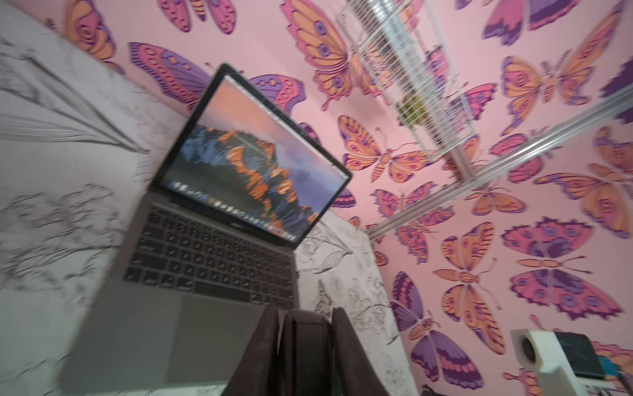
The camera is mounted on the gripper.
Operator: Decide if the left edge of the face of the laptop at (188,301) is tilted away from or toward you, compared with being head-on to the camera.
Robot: Toward me
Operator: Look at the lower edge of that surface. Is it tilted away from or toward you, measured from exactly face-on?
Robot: Toward me
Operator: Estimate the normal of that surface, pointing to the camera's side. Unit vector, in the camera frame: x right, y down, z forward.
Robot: [0.74, -0.50, -0.45]
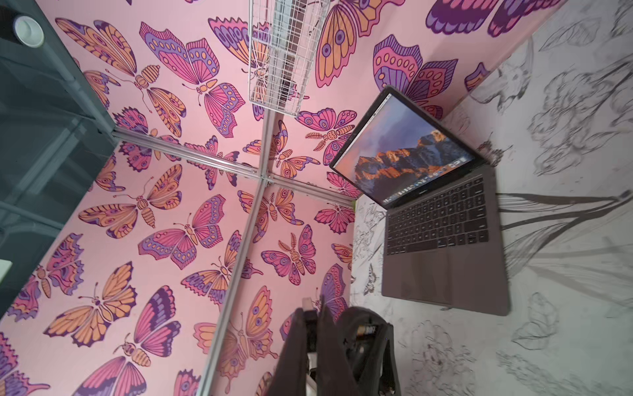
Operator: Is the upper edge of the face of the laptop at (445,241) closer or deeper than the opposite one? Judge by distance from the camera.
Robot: Deeper
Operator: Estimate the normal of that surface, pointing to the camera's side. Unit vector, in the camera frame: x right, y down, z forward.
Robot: [-0.95, -0.24, -0.19]
